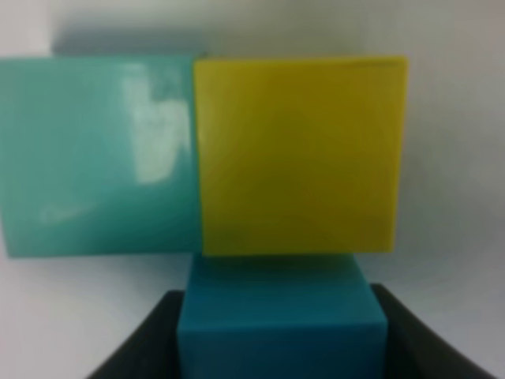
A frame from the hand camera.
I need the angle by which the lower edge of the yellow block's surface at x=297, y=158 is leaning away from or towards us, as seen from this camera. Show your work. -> Normal (right, down, forward): [0.02, 0.28, -0.96]
Result: away by 13 deg
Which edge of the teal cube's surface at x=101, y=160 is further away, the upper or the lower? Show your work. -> Normal (right, down, forward): [0.05, 0.28, -0.96]
Result: lower
